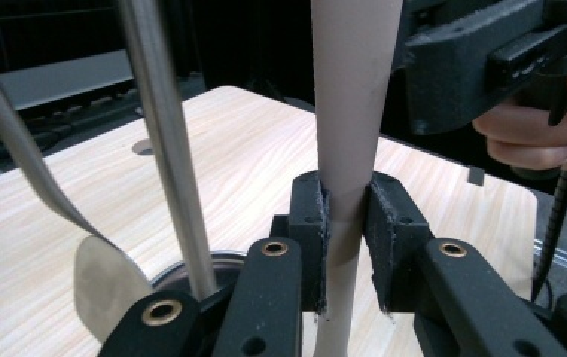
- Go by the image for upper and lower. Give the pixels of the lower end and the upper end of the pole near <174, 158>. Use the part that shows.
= <206, 298> and <140, 0>
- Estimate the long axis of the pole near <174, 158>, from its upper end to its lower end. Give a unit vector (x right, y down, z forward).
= (-0.02, 0.79, 0.62)
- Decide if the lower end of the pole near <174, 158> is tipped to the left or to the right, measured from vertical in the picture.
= right
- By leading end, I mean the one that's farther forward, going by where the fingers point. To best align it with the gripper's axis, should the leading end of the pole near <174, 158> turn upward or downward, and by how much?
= turn it 70 degrees up
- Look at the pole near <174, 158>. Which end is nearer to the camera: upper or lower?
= upper
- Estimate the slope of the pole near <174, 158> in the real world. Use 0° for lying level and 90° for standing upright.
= 90 degrees
